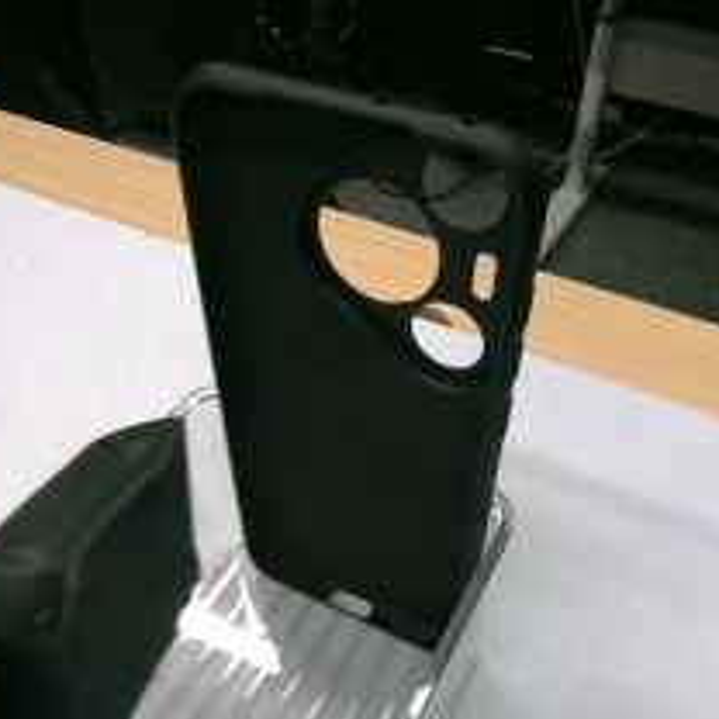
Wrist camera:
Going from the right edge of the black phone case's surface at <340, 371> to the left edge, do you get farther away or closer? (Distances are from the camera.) farther away
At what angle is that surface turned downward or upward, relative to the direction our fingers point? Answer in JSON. {"direction": "down", "degrees": 24}
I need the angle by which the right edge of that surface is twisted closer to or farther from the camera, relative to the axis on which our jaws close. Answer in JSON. {"direction": "closer", "degrees": 22}
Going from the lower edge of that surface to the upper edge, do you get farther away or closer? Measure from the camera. closer
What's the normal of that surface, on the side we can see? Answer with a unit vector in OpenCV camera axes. [-0.41, 0.57, -0.71]
